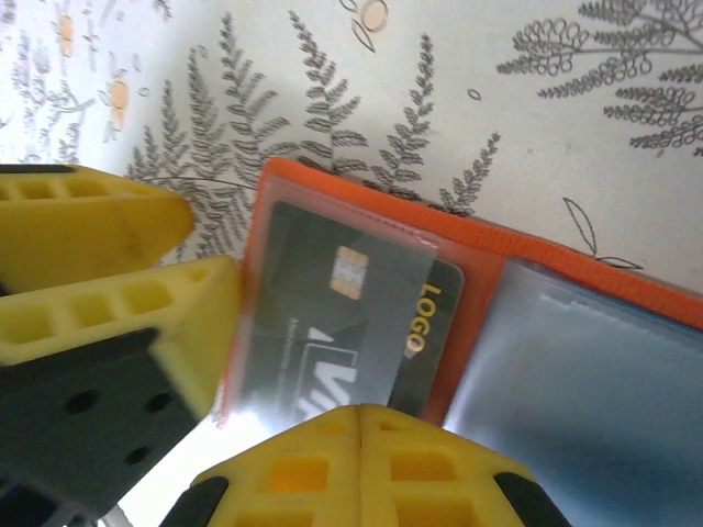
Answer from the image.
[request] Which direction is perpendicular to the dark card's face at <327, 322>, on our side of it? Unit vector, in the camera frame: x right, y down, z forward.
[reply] (-0.58, 0.06, -0.81)
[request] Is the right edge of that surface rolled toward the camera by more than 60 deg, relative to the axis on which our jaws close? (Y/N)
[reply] N
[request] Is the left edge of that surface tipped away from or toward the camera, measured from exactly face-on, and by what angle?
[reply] away from the camera by 39 deg
